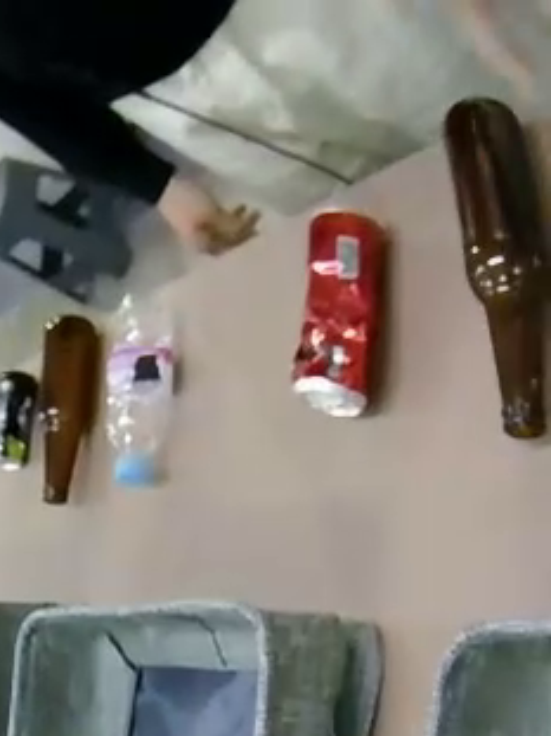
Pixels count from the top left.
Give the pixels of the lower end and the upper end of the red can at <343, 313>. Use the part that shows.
<329, 414> and <351, 212>
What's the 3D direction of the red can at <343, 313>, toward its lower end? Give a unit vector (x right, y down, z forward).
(-0.18, 0.94, -0.29)
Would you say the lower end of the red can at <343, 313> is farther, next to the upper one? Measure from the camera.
no
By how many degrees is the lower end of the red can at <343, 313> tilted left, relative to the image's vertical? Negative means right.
6
